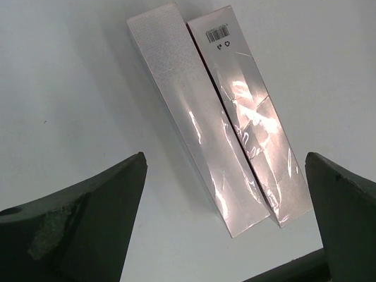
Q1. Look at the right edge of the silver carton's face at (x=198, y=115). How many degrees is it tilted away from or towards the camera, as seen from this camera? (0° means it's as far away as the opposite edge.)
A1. Away by 10°.

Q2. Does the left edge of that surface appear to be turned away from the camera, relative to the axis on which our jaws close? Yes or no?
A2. No.

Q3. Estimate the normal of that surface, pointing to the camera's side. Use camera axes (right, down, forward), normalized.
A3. (0.13, 0.11, -0.99)

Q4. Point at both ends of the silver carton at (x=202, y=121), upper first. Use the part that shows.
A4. (x=149, y=10) and (x=253, y=226)

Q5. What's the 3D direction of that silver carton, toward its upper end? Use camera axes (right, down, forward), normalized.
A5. (-0.44, -0.89, -0.16)

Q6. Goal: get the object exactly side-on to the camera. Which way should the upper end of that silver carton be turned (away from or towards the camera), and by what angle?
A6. Turn it away from the camera by 8°.

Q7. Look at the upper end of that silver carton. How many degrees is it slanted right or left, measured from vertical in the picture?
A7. Left by 26°.

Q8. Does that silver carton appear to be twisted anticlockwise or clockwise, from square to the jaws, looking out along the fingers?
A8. Anticlockwise.

